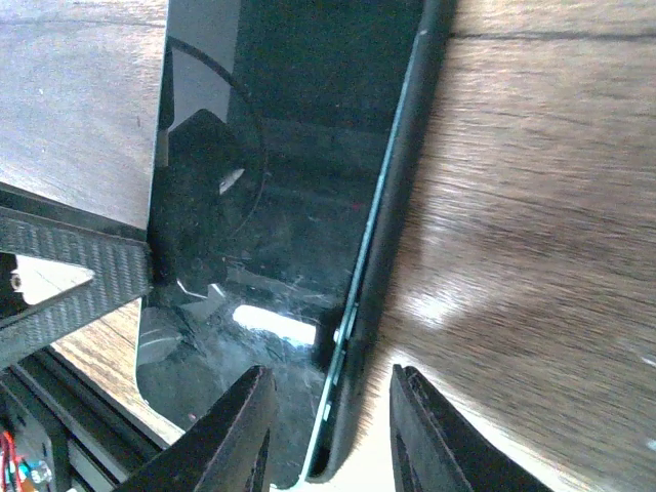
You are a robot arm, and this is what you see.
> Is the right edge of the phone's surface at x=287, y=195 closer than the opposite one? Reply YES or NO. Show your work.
Normal (right, down, forward): [-0.48, 0.15, -0.86]
Result: YES
